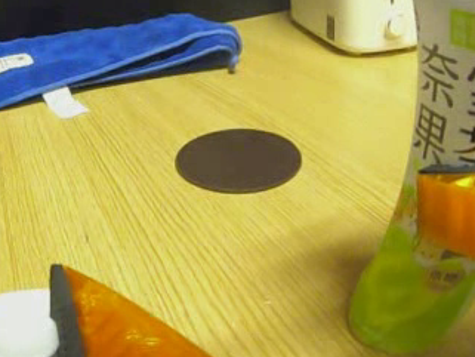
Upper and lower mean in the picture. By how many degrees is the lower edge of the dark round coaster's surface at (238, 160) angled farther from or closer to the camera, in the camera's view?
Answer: 57° closer to the camera
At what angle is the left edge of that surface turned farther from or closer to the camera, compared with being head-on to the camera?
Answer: 2° farther from the camera
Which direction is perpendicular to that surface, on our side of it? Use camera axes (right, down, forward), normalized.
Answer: (-0.02, -0.82, -0.58)
